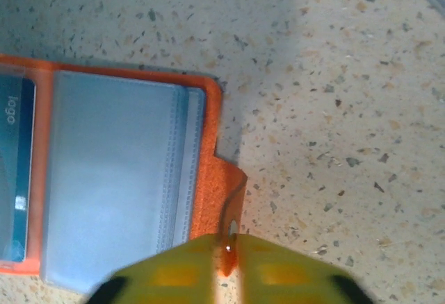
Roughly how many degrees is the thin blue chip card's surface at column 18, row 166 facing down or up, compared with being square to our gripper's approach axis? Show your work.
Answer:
Normal (right, down, forward): [0.00, 0.16, -0.99]
Fingers: [0.01, -0.46, 0.89]
Result: up by 18 deg
